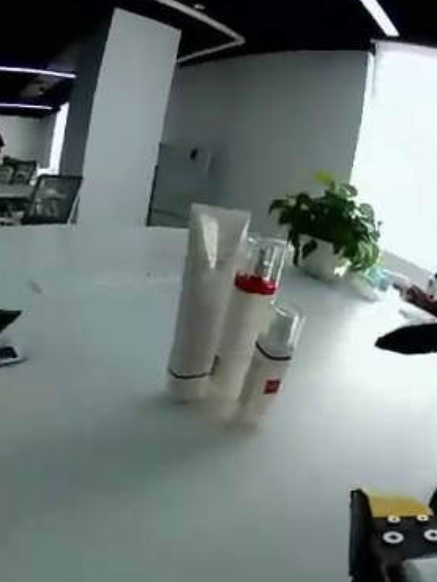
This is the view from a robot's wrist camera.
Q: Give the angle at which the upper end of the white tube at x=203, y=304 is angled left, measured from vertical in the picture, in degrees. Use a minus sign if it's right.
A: -11
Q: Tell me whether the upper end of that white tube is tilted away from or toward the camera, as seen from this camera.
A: toward the camera
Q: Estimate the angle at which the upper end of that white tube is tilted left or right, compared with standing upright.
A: 2° left
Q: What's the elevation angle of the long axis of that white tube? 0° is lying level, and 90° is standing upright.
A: 87°
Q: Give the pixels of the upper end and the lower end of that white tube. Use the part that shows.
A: x=221, y=206 and x=183, y=401
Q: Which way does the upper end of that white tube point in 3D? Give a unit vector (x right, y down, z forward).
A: (0.20, -0.94, -0.26)
